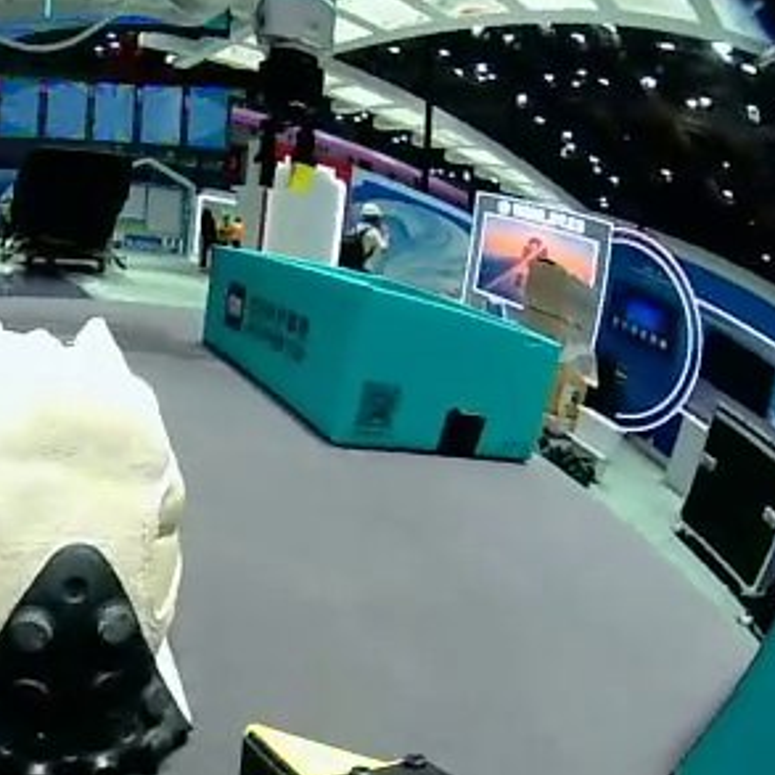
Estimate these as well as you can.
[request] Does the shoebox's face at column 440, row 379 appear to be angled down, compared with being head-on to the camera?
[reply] yep
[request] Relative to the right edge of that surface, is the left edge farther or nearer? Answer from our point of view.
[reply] nearer
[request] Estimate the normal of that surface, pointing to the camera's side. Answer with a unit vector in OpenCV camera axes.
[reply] x=0.58, y=0.31, z=-0.75
